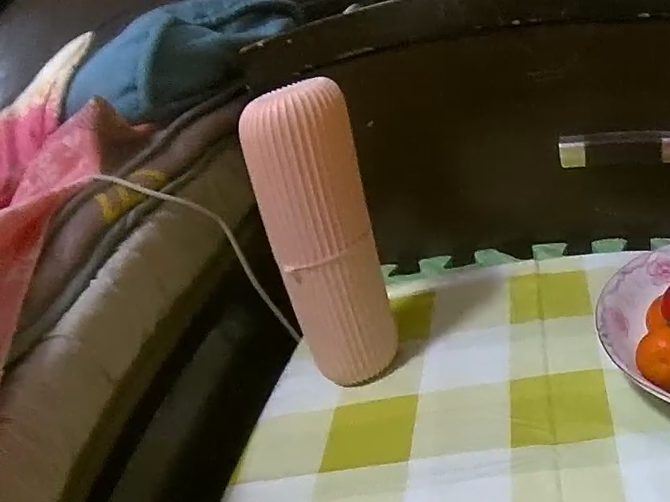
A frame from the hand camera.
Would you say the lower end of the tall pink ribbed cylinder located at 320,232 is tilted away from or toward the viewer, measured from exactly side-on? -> away
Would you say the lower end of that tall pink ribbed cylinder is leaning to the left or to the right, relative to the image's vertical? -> right
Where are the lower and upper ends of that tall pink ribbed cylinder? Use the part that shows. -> 367,379 and 286,86
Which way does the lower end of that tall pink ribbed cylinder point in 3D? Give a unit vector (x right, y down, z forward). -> [0.29, 0.87, 0.39]
